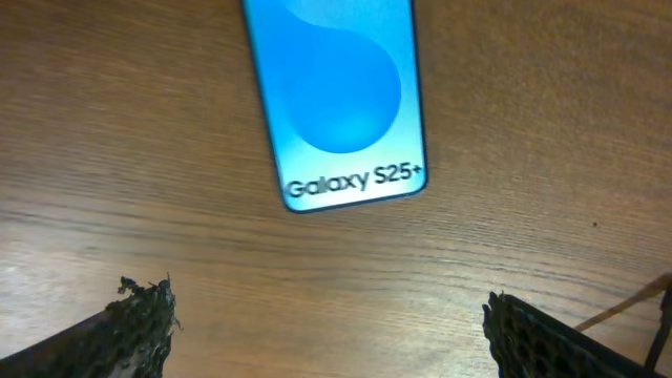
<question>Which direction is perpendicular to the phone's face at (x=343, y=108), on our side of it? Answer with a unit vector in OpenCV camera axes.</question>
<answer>(0.05, 0.26, -0.96)</answer>
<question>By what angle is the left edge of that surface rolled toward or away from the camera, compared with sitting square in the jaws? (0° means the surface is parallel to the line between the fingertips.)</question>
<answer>toward the camera by 3°</answer>
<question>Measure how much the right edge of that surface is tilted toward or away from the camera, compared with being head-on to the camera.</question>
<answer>away from the camera by 4°</answer>
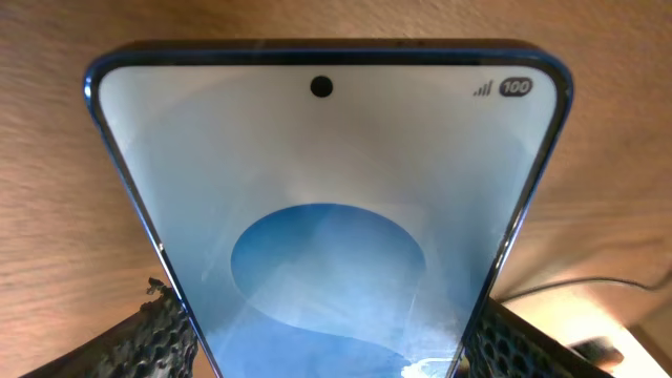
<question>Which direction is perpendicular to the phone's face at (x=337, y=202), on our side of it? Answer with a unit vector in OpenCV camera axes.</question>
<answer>(-0.04, 0.57, -0.82)</answer>
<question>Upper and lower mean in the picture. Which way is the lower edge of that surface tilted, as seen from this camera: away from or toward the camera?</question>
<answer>away from the camera</answer>
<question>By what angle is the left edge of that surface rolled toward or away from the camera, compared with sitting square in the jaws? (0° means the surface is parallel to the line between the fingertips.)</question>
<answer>away from the camera by 2°</answer>
